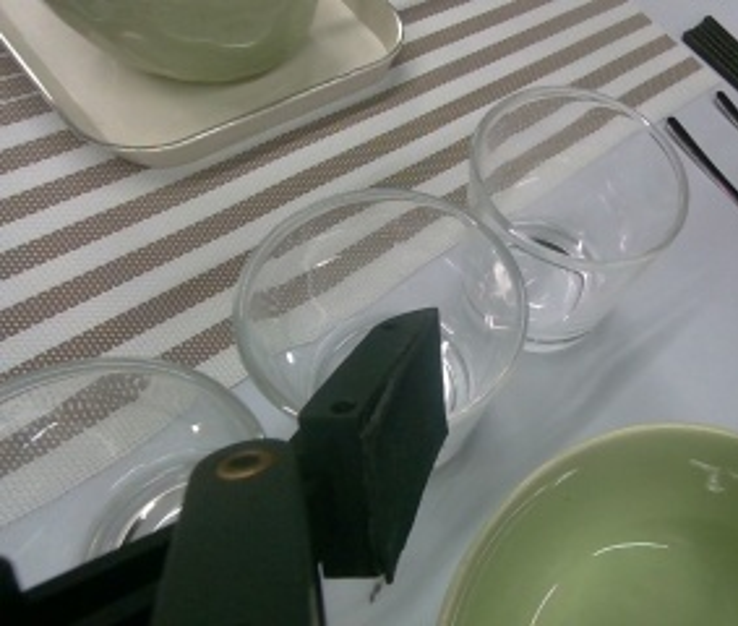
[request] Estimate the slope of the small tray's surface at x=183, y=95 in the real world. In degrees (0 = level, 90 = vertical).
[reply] 1 degree.
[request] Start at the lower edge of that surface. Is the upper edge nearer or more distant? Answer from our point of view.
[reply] More distant.
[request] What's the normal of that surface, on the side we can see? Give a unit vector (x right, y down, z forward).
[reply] [-0.05, -0.43, -0.90]
